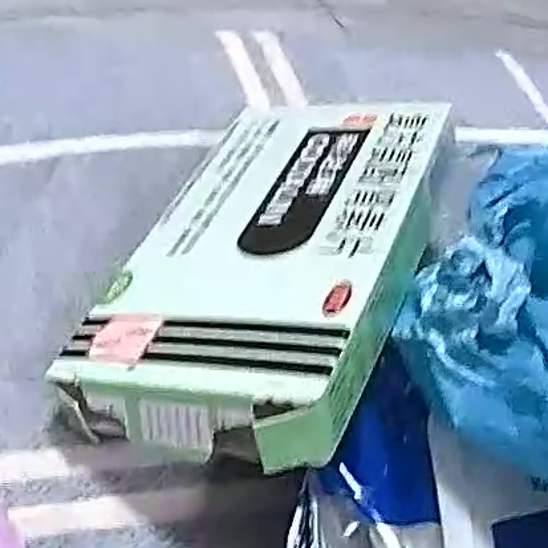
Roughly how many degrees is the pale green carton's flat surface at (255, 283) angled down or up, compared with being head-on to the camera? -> up by 54 deg
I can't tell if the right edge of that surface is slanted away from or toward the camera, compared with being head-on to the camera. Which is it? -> toward the camera
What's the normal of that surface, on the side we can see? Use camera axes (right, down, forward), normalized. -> x=-0.18, y=-0.80, z=-0.57
